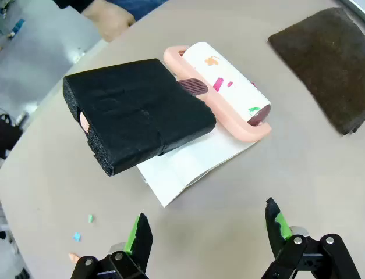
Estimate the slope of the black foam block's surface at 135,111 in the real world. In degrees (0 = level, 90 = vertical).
40 deg.

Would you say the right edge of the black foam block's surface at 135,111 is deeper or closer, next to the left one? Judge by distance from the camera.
Deeper.

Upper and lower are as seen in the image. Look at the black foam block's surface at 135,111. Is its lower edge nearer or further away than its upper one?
Nearer.

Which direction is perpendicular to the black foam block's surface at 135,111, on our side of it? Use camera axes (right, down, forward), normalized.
x=0.34, y=-0.56, z=-0.75

